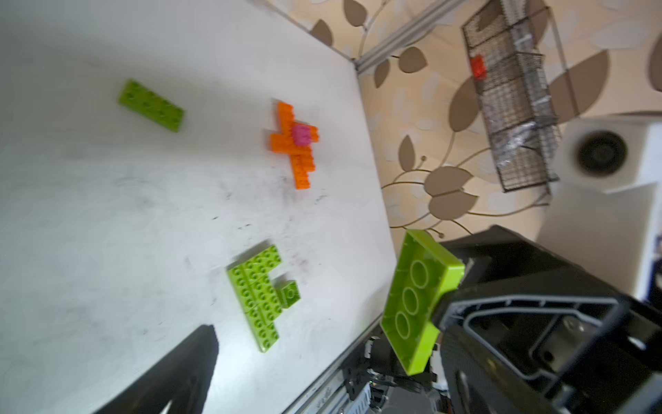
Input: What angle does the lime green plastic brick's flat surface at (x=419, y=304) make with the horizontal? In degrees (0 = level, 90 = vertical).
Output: 61 deg
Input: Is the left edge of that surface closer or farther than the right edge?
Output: farther
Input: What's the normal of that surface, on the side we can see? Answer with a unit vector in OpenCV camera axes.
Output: x=-0.94, y=-0.08, z=-0.33
